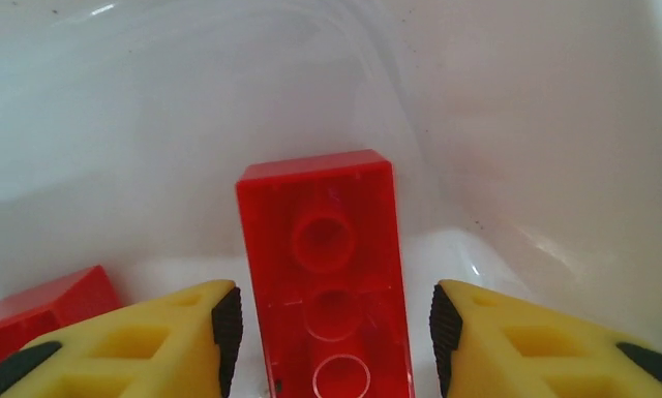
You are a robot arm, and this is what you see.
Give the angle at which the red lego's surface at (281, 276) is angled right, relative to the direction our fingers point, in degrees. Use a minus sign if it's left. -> 4
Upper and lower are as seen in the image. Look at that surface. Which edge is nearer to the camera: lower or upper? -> Upper
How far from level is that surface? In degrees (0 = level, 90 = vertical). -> 4°
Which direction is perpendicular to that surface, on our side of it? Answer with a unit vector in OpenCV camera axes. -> x=0.06, y=0.25, z=-0.97
